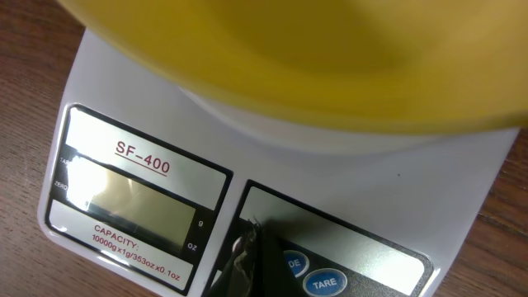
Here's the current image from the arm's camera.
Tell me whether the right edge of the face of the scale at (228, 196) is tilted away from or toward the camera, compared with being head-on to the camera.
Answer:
toward the camera
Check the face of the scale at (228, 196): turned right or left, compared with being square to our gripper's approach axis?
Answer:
left
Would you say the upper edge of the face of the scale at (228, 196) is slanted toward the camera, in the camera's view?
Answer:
yep
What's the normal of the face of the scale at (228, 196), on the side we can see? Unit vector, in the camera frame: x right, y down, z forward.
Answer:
x=-0.16, y=0.13, z=-0.98
